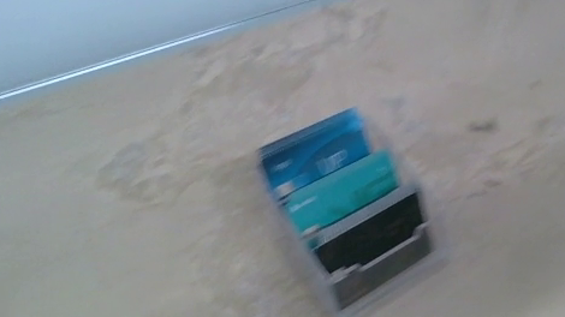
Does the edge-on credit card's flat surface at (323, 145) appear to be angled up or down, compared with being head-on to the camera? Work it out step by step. Normal (right, down, forward): x=0.26, y=-0.16, z=-0.95
Result: Up.
